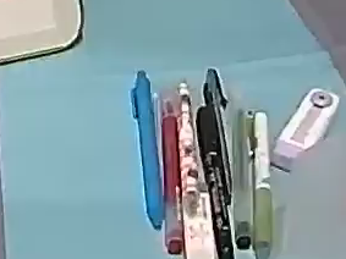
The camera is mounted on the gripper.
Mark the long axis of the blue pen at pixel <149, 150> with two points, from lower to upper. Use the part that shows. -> <158, 228> and <139, 71>
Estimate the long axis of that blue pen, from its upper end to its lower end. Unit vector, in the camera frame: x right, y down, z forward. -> x=0.11, y=0.67, z=-0.73
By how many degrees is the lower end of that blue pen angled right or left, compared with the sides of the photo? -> 7 degrees right
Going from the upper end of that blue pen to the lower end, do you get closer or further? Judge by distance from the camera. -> closer
